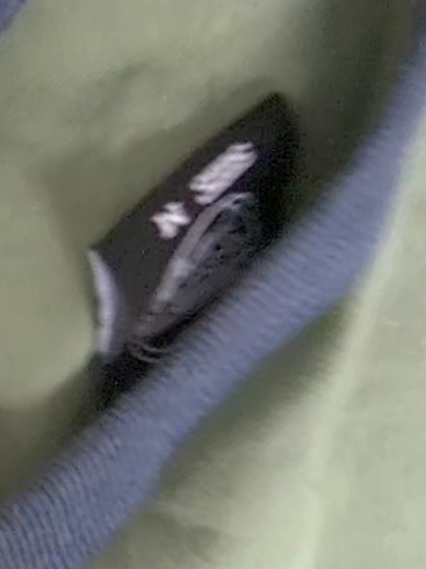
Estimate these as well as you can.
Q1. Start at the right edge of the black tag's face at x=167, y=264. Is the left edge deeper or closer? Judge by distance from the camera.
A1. Closer

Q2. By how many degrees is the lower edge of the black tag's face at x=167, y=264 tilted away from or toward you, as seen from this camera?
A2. Toward by 3 degrees

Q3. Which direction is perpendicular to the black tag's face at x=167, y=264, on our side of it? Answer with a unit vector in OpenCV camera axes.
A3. (0.39, -0.02, -0.92)

